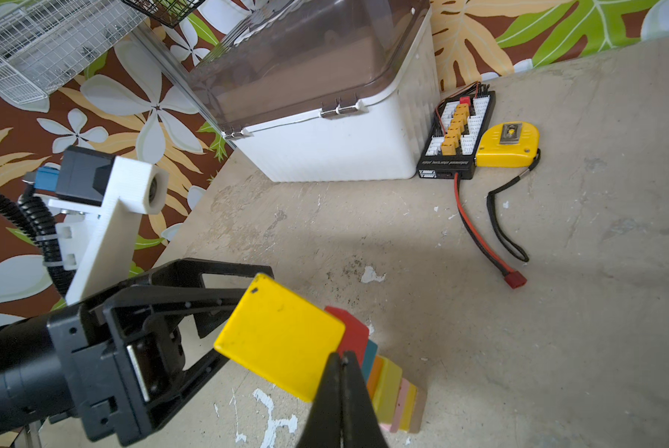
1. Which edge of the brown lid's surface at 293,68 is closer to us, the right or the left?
The right edge
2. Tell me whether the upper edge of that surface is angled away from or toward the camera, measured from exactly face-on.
Toward the camera
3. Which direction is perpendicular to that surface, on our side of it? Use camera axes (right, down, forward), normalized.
x=-0.43, y=0.79, z=-0.44
